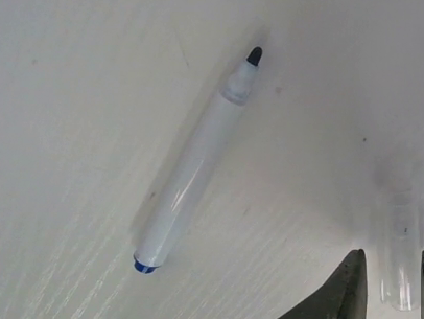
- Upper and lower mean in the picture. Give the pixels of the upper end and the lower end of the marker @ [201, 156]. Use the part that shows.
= [256, 46] and [144, 273]
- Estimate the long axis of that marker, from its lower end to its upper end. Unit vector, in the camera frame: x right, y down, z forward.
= x=0.39, y=-0.79, z=-0.47
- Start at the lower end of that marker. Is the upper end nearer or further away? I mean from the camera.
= nearer
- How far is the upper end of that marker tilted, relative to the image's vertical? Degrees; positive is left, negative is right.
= -26
